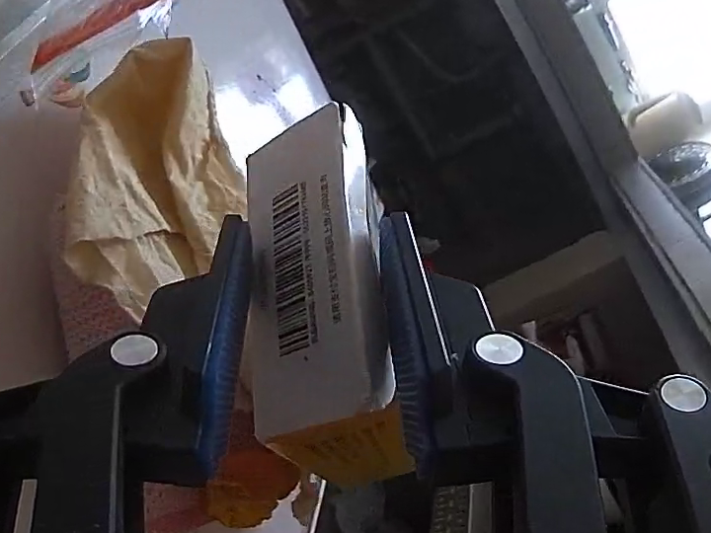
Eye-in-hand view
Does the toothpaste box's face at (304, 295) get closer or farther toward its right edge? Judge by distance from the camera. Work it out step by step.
Normal (right, down, forward): (-0.53, -0.40, -0.75)
Result: closer

